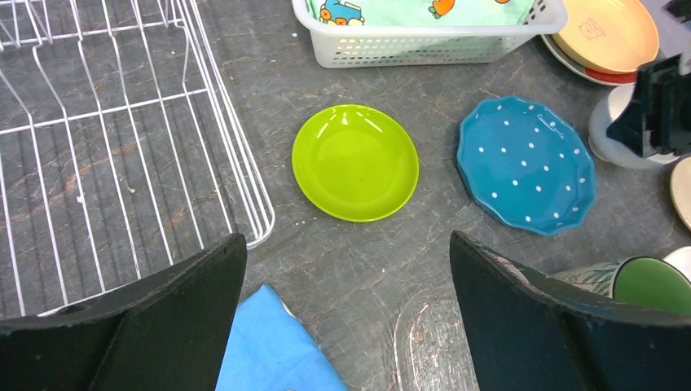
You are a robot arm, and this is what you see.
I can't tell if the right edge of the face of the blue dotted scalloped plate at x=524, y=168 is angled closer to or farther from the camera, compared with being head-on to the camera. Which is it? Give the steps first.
Normal (right, down, forward): x=0.16, y=-0.34, z=-0.93
Result: farther
